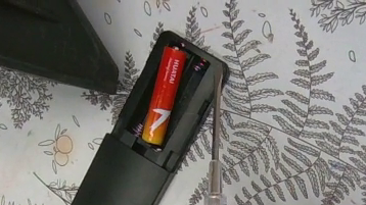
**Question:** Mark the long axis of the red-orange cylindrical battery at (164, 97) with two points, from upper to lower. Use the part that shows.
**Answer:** (178, 48) and (151, 143)

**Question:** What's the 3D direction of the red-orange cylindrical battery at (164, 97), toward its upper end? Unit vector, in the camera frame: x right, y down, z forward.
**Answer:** (0.30, -0.94, 0.14)

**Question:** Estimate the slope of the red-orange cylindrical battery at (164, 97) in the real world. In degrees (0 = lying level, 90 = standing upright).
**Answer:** 2°

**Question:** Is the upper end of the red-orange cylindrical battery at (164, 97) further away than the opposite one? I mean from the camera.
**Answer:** yes

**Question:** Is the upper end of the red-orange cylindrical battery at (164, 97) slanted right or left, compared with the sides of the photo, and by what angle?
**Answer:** 16° right

